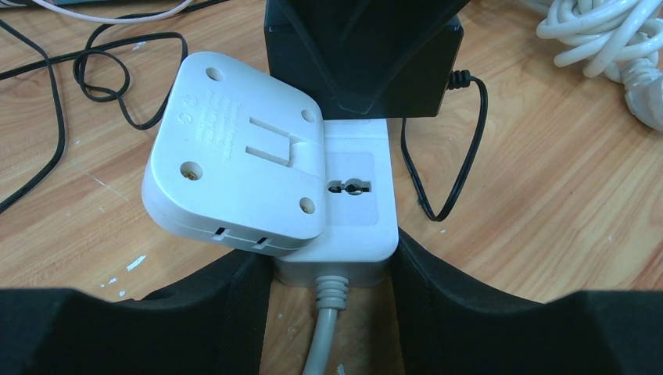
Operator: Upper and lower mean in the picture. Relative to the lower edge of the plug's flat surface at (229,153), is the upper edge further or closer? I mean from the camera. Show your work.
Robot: Normal (right, down, forward): (0.55, -0.48, -0.68)
Result: further
